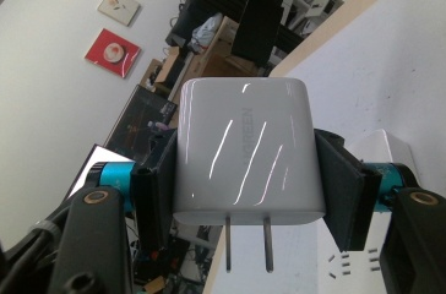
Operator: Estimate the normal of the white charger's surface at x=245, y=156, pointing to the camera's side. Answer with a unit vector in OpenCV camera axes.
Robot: (0.00, -0.39, -0.92)
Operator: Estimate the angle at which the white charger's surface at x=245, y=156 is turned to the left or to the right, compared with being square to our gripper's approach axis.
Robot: 1° to the left
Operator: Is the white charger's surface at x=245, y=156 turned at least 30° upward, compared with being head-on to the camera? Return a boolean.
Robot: False
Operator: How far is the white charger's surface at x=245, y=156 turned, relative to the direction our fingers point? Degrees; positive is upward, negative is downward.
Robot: 40
